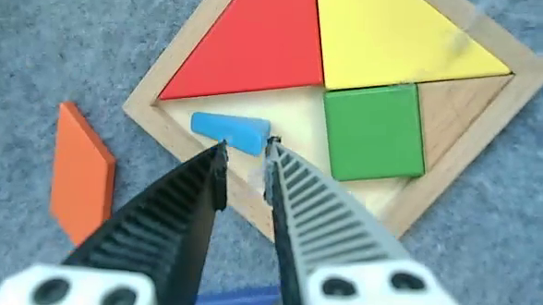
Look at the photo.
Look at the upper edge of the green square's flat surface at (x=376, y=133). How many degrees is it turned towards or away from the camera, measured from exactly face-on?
12 degrees towards
